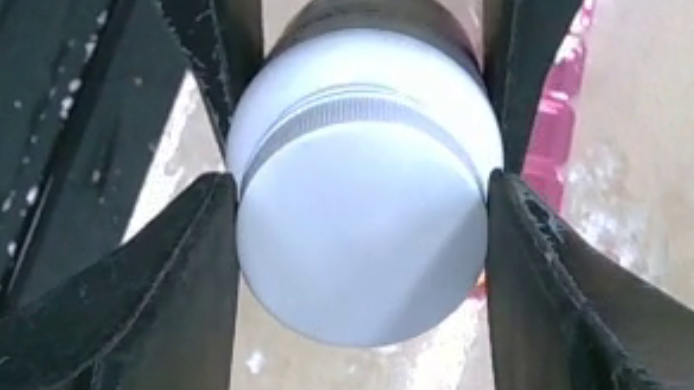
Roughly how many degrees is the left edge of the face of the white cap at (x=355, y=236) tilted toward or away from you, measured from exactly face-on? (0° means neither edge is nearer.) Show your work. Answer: Normal (right, down, forward): [-0.04, 0.42, -0.90]
Result: Away from me by 2°.
